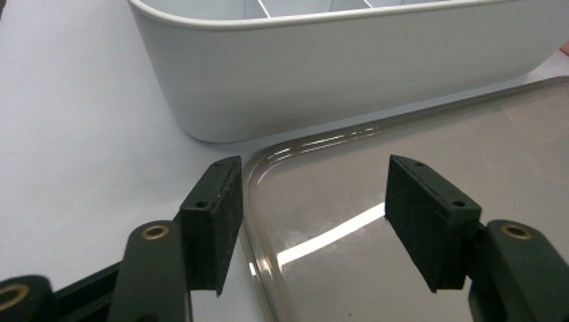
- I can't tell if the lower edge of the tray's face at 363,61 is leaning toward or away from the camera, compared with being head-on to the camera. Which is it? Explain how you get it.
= Normal (right, down, forward): (0.35, 0.84, -0.42)
Result: Away.
